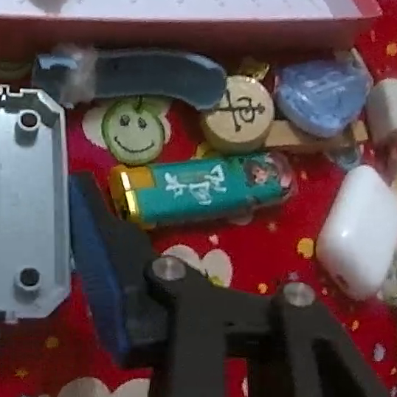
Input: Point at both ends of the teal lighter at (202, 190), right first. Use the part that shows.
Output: (290, 174) and (111, 203)
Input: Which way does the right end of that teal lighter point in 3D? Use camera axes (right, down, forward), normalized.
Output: [0.80, -0.11, 0.59]
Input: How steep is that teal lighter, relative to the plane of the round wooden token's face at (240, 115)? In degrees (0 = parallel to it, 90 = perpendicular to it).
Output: 29 deg.
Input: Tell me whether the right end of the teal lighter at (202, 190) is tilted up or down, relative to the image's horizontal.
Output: Up.
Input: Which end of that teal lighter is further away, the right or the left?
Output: The right end.
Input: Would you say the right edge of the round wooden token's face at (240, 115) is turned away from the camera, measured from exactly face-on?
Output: Yes.
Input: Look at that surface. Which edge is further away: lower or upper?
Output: The upper edge.
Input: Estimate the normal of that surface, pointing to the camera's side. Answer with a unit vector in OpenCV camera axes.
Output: [0.08, -0.23, -0.97]
